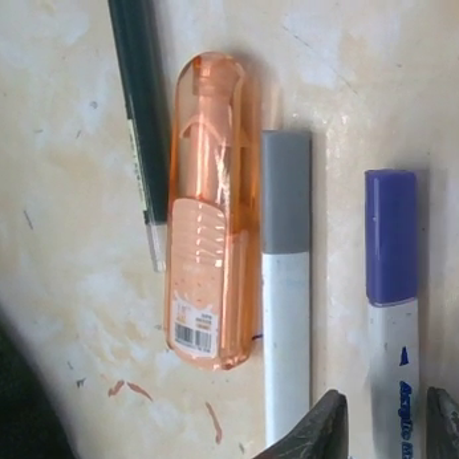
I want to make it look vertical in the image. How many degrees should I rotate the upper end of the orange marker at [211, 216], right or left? turn it left by 2°
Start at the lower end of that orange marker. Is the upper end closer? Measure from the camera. yes
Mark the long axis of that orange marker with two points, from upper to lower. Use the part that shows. [217, 53] and [206, 368]
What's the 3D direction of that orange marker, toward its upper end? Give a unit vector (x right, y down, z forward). (0.06, -0.99, -0.16)
